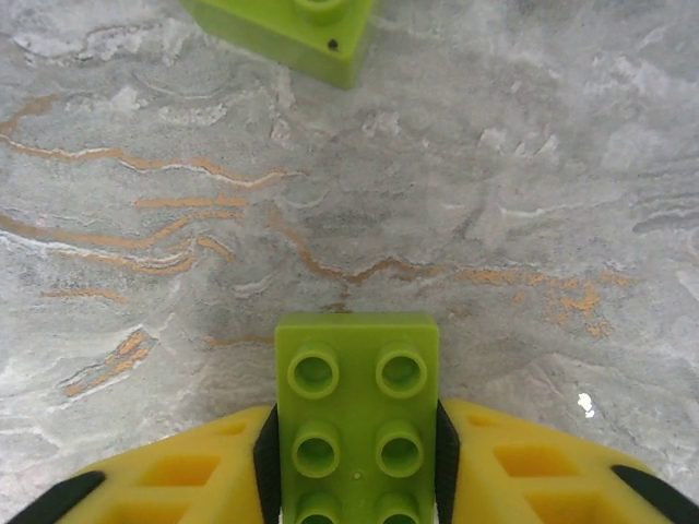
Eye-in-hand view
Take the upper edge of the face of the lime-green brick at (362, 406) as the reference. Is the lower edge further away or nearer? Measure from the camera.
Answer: further away
